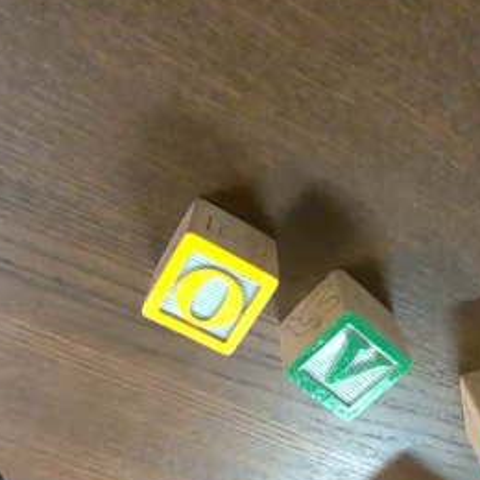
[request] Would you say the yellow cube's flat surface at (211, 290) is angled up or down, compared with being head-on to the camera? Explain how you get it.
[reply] Normal (right, down, forward): (-0.02, 0.37, -0.93)
Result: Down.
